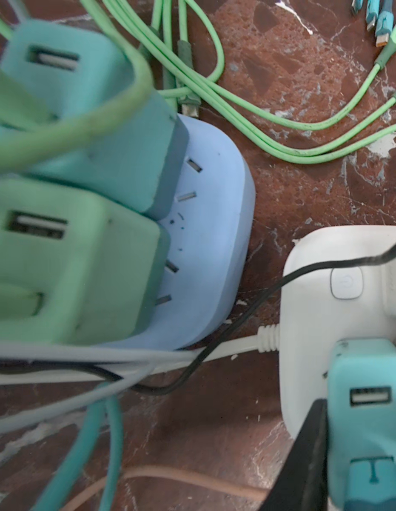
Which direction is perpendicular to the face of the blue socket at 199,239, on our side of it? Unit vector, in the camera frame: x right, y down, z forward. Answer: x=-0.26, y=-0.11, z=-0.96
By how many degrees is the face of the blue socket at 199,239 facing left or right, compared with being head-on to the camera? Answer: 15° left
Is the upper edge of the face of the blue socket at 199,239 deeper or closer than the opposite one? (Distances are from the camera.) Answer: deeper
